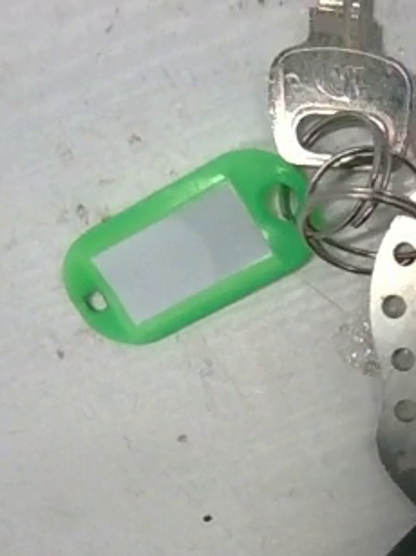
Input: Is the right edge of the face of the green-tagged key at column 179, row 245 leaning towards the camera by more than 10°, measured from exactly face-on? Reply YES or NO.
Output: YES
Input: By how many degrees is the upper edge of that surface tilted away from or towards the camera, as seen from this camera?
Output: 0°
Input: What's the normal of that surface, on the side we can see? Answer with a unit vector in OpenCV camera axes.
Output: [-0.32, 0.04, -0.95]
